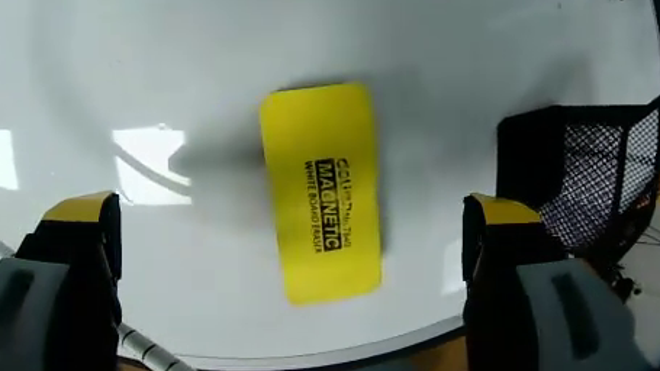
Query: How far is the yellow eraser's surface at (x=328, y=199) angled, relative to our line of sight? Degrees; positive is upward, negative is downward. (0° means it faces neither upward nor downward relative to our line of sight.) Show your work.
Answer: Normal (right, down, forward): x=0.16, y=0.27, z=-0.95
Result: -19
